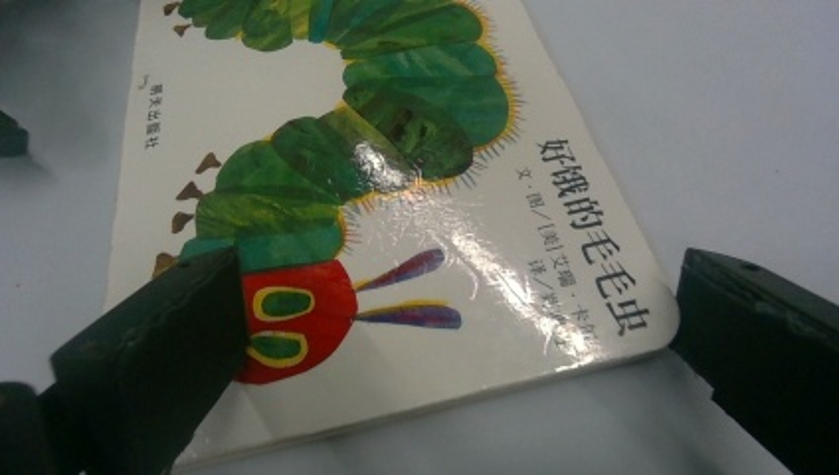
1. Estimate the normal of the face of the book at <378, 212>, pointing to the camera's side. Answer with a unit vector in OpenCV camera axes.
[-0.08, -0.41, -0.91]
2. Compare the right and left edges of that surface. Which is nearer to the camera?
the right edge
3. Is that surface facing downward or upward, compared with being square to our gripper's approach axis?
upward
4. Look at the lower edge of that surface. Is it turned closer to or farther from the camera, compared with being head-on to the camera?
closer to the camera
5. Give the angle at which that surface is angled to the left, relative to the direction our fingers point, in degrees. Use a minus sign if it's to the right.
7
